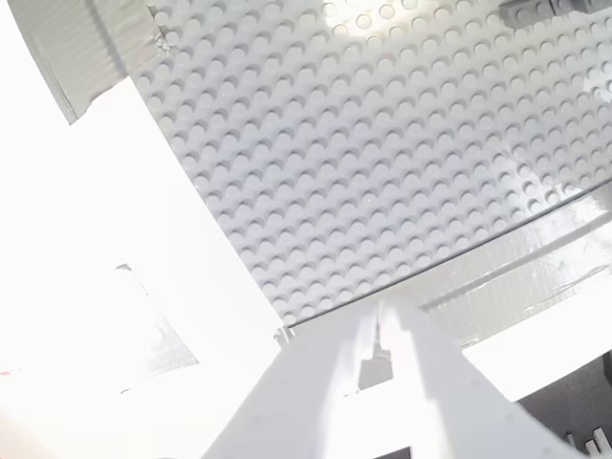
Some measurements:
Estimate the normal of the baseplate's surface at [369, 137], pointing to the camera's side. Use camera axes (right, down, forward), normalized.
x=0.01, y=0.46, z=-0.89
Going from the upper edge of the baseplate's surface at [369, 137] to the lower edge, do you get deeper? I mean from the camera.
yes
